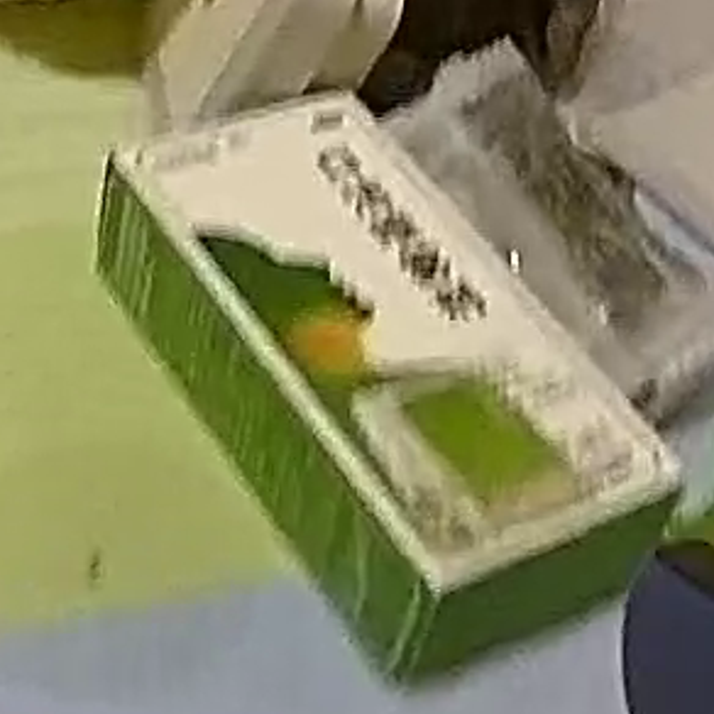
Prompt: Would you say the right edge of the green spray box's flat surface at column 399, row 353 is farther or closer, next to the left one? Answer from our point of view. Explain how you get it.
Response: Normal (right, down, forward): [0.18, -0.68, -0.71]
Result: farther

